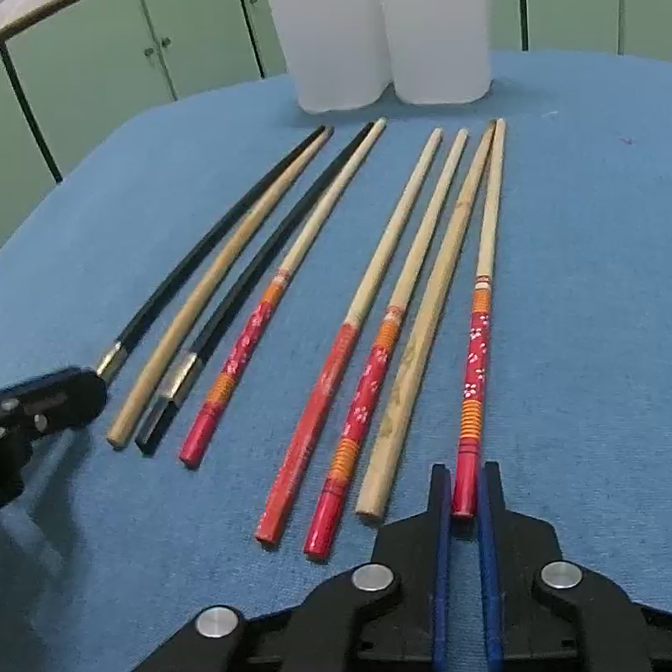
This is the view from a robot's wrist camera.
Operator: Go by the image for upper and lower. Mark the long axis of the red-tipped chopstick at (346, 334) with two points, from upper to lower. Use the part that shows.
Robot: (442, 129) and (266, 544)
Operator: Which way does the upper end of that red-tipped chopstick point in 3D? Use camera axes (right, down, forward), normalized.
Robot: (0.32, -0.73, 0.60)
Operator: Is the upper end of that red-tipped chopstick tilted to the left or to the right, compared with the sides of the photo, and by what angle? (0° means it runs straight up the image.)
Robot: Right by 23°.
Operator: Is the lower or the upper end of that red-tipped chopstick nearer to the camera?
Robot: Lower.
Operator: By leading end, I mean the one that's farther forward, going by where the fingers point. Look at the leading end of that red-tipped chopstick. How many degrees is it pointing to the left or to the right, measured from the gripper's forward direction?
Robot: Right by 12°.
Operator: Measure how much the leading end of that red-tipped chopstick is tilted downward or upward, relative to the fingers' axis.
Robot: Up by 35°.
